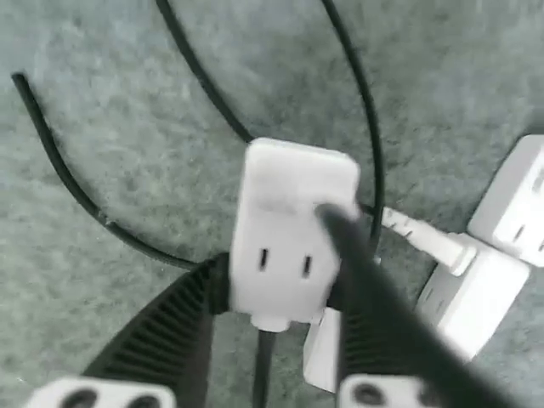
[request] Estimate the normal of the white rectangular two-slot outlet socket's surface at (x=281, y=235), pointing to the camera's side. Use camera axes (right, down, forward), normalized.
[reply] (-0.09, 0.28, -0.95)
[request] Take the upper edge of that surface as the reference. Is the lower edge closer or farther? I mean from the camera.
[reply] Farther.
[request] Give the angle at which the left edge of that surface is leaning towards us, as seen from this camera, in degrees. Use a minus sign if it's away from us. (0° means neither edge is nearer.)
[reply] -4
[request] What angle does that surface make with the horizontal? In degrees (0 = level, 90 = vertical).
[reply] 9 degrees.
